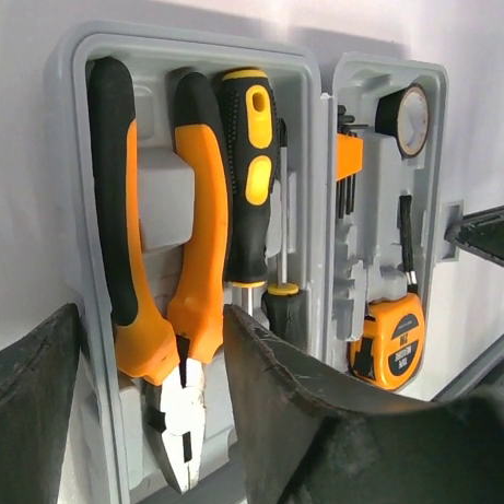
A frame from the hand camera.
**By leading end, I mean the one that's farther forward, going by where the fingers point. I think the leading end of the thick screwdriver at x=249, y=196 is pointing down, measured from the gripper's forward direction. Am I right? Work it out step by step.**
Ends: upper x=251, y=68; lower x=246, y=314
Axis, lower to upper (right, down, forward): (0.02, -0.95, -0.30)
Fingers: (-0.15, -0.75, 0.64)
Result: Nope

